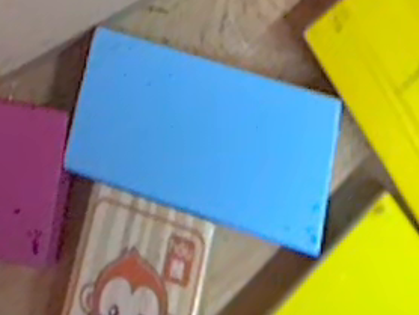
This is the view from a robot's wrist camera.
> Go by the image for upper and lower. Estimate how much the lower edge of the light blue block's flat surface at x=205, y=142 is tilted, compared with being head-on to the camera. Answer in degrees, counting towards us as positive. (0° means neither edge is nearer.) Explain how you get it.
Normal (right, down, forward): [-0.13, 0.03, -0.99]
Result: -1
